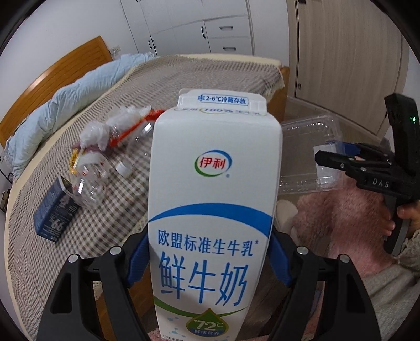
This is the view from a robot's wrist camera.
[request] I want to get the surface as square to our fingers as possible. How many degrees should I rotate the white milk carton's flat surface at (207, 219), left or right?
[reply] Turn it right by 7°
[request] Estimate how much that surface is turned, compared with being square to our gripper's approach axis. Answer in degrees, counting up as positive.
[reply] 15
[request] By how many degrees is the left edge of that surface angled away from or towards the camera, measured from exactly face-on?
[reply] Away by 6°
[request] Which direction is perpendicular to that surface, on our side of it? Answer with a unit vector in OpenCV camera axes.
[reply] [-0.09, -0.03, -1.00]
